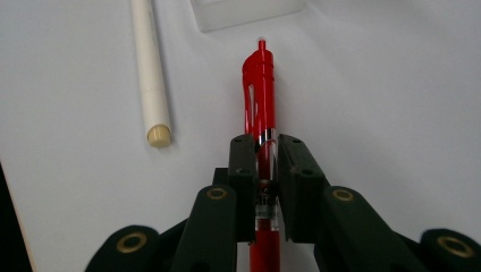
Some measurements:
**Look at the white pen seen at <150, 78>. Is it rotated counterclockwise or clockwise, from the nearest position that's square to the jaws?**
CCW

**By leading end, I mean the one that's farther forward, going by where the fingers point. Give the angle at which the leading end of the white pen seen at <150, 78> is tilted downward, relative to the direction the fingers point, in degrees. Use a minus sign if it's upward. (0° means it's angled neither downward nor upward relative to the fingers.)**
-52

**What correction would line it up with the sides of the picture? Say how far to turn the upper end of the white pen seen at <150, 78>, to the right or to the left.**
turn it right by 8 deg

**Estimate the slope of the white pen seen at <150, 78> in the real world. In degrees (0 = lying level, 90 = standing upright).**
0 deg

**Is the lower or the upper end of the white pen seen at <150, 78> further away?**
upper

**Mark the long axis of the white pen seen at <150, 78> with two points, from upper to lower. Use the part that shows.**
<140, 0> and <159, 147>

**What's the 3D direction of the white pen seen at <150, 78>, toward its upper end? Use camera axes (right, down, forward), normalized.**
x=-0.24, y=-0.91, z=0.33

